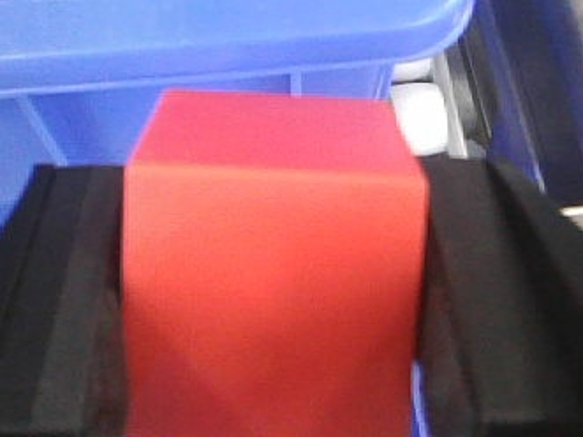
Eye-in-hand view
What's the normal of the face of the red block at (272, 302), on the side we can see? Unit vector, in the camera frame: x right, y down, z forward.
[0.08, 0.48, -0.87]
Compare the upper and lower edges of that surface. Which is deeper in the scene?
lower
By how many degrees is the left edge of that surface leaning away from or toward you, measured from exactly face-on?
4° toward
